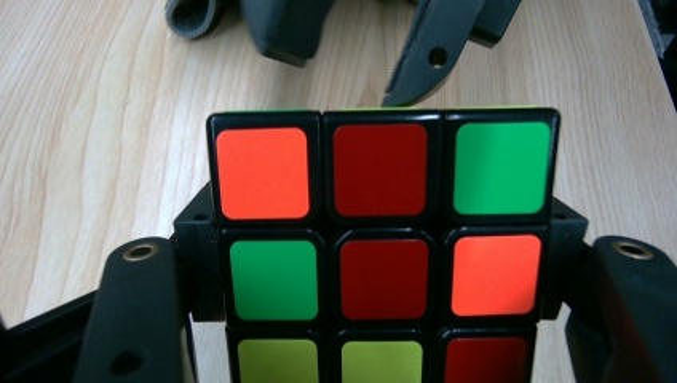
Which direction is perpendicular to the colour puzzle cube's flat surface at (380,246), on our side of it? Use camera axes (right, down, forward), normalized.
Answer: x=-0.03, y=0.21, z=-0.98
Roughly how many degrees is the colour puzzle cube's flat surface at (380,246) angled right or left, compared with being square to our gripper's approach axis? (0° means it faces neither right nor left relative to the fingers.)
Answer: 2° left
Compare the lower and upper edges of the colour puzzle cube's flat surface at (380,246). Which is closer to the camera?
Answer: upper
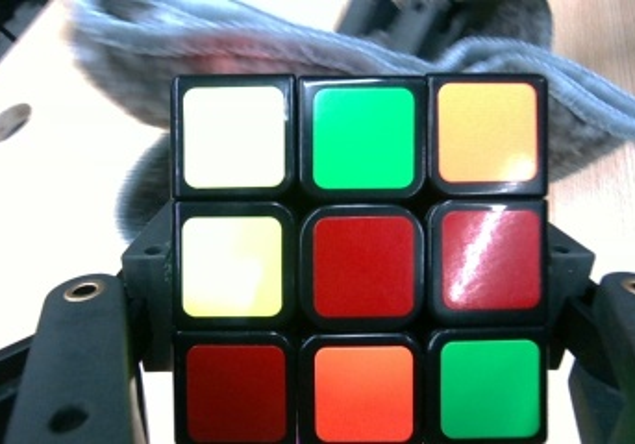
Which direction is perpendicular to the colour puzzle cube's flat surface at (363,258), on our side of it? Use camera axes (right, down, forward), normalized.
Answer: x=-0.01, y=0.03, z=-1.00
